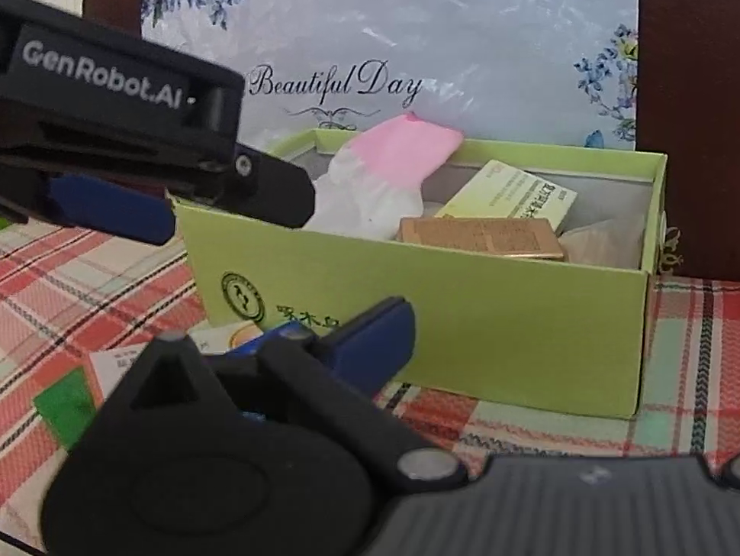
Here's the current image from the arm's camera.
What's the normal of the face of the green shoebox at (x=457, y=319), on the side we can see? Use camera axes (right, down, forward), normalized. (-0.48, 0.52, -0.70)
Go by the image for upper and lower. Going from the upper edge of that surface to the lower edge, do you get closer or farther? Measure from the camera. Farther.
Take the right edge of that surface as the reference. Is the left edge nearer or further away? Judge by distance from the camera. Further away.
